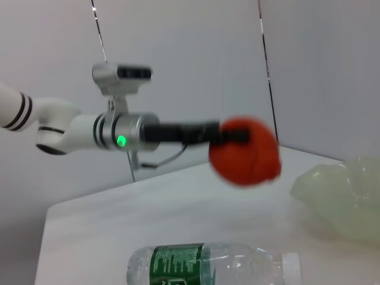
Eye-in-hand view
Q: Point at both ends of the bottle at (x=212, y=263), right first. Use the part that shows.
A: (x=300, y=265) and (x=127, y=260)
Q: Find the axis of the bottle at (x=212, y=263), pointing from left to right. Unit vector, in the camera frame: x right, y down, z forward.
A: [1.00, 0.01, -0.07]
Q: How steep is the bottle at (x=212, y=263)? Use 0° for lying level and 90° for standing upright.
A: 10 degrees.
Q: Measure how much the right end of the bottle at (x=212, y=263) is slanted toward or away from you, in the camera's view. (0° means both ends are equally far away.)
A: 0 degrees.
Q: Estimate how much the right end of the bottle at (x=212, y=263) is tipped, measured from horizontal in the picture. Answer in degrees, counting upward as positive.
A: -2
